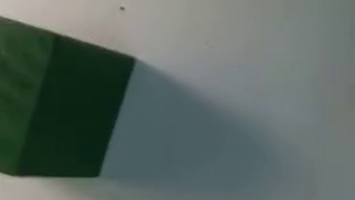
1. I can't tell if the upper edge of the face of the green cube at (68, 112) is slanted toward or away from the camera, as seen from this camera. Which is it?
toward the camera
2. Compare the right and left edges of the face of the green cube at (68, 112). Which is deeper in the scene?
the right edge
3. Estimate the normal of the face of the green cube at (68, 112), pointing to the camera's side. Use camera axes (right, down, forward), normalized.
[0.85, 0.28, -0.45]
